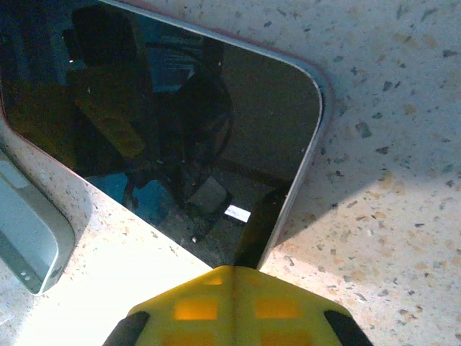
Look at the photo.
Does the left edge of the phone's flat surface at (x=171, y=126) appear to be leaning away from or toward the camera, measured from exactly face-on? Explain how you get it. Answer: Normal (right, down, forward): (-0.44, 0.25, -0.86)
Result: away from the camera
